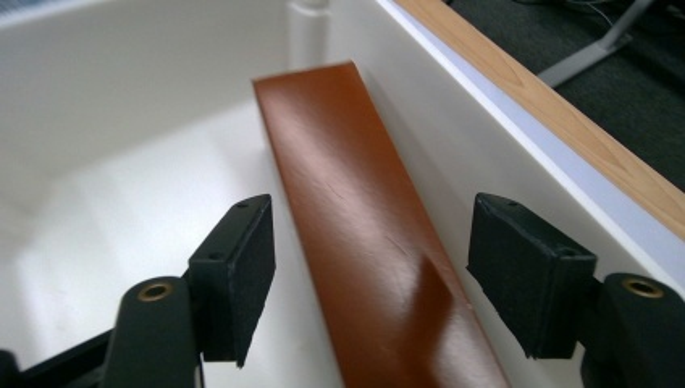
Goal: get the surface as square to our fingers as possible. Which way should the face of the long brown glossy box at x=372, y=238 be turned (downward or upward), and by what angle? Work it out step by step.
Normal (right, down, forward): (0.06, -0.44, -0.90)
Fingers: (-0.01, -0.31, 0.95)
Result: turn it 44° down
